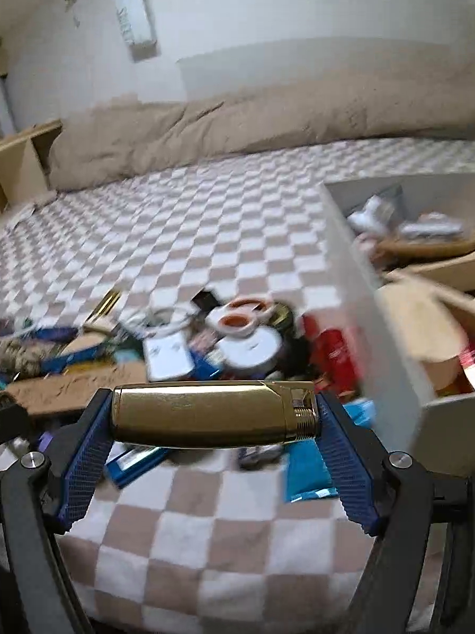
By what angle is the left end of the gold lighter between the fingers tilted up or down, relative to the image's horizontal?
1° down.
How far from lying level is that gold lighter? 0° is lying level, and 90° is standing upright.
14°.
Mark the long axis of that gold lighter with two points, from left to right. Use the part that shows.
(111,413) and (318,411)
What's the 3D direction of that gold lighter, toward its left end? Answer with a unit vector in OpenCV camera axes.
x=-1.00, y=0.01, z=-0.07
